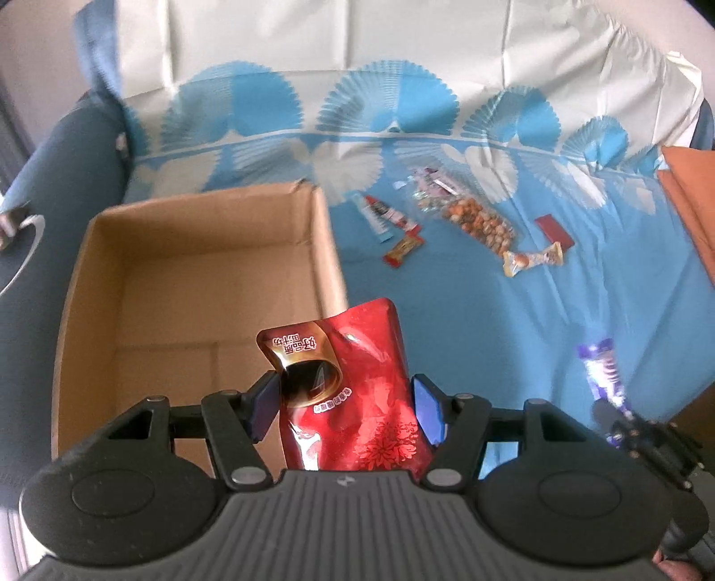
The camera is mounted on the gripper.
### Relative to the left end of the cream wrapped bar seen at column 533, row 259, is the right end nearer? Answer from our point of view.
no

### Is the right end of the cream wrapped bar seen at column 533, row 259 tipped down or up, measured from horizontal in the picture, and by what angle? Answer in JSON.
{"direction": "up", "degrees": 12}

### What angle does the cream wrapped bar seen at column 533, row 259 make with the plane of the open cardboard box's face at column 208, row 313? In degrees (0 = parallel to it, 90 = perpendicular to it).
8 degrees

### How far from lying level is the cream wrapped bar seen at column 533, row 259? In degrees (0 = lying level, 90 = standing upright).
5 degrees

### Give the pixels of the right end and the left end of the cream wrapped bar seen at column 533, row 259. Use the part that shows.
column 563, row 253 and column 502, row 266

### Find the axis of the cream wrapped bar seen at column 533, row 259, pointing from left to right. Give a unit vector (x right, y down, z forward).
(0.97, -0.21, 0.11)

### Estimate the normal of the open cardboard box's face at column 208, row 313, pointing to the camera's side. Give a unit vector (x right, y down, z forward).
(0.14, -0.50, -0.86)

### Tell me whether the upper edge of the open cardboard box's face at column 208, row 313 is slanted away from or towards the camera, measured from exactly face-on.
away

